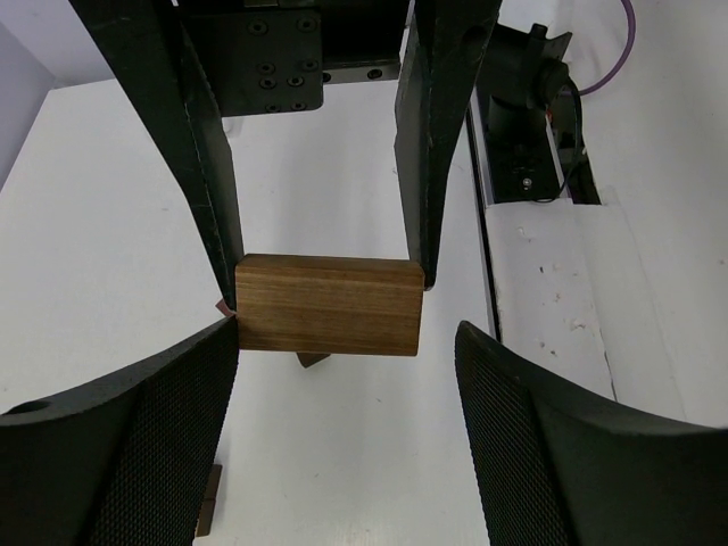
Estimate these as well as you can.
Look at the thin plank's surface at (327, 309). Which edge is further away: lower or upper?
the lower edge

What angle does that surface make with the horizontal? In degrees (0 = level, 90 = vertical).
46 deg

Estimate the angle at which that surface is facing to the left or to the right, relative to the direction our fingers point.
1 deg to the right

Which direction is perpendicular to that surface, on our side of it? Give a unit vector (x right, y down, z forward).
[0.00, 0.31, -0.95]

